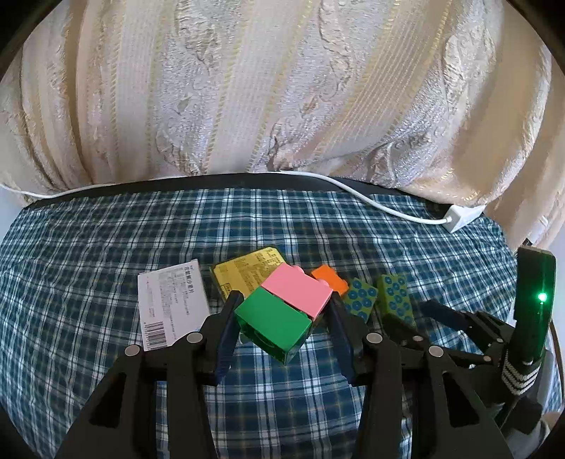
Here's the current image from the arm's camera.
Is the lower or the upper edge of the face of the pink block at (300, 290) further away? The upper edge.
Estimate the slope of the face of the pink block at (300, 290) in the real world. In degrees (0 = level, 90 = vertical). 5°.
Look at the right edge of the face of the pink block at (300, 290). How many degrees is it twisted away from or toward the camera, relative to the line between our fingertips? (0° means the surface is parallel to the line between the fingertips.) Away from the camera by 1°.
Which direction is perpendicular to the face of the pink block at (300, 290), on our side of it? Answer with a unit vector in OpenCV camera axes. (0.03, -0.70, -0.71)
